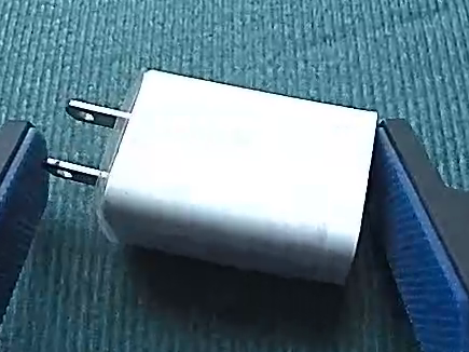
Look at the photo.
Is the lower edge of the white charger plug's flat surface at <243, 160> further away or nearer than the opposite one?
Nearer
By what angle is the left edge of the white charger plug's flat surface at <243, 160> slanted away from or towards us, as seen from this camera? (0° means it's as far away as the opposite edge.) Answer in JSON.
{"direction": "away", "degrees": 3}
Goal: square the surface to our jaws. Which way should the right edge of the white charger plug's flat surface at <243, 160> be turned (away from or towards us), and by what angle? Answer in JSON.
{"turn": "away", "degrees": 5}
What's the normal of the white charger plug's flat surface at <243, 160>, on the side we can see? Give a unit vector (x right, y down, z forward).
[-0.06, -0.34, -0.94]
